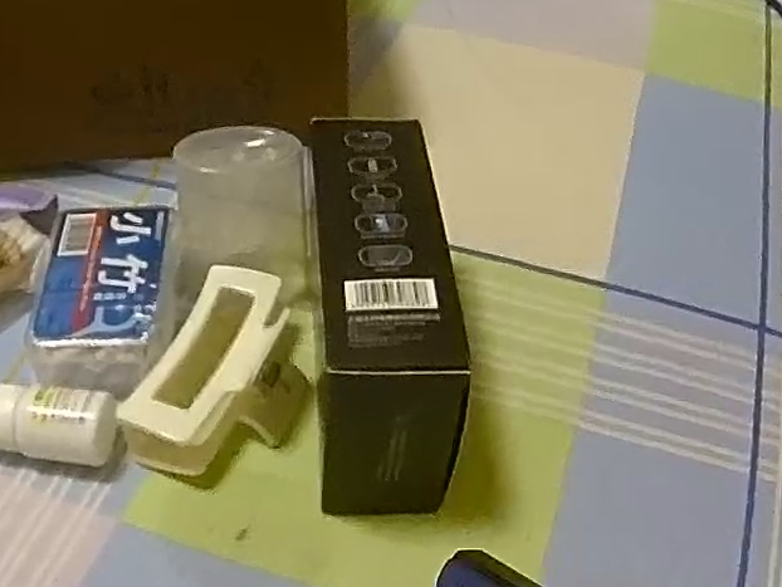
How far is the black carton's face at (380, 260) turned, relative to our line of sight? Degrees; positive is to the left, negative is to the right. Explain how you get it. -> Normal (right, down, forward): [0.04, -0.70, -0.71]
Result: -2
